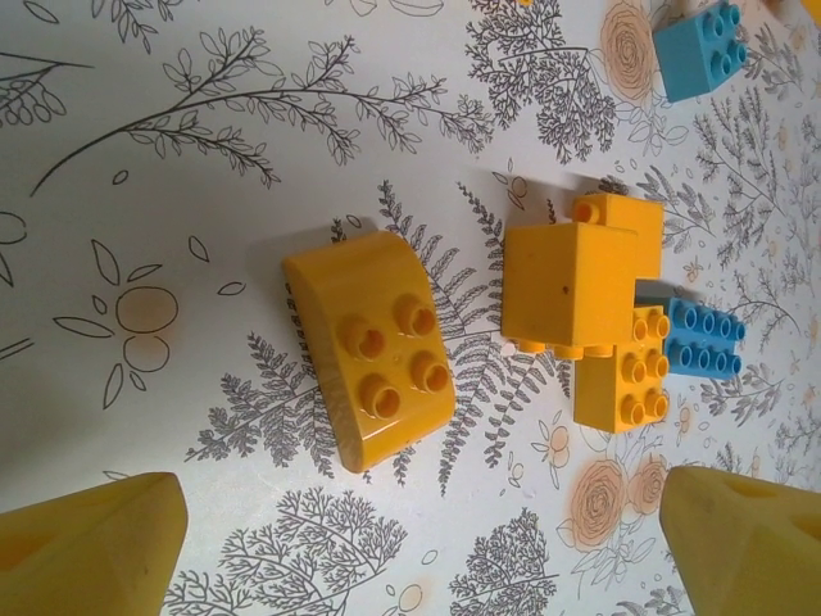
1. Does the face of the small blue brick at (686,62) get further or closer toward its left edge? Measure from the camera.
further
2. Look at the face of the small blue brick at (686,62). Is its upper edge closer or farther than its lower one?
closer
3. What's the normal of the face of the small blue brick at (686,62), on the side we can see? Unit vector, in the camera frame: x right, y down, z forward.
(-0.74, 0.54, -0.41)
